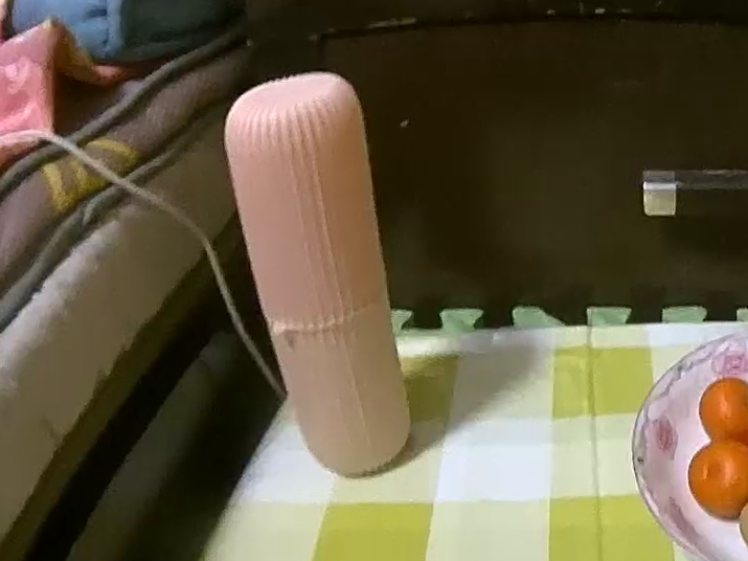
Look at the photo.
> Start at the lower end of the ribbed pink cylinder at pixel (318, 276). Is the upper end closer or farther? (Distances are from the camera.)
closer
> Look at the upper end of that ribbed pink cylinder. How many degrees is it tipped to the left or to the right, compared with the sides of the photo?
12° to the left
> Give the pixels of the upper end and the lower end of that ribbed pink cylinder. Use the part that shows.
(284, 78) and (367, 472)
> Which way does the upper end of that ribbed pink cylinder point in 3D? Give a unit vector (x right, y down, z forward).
[-0.17, -0.87, -0.47]
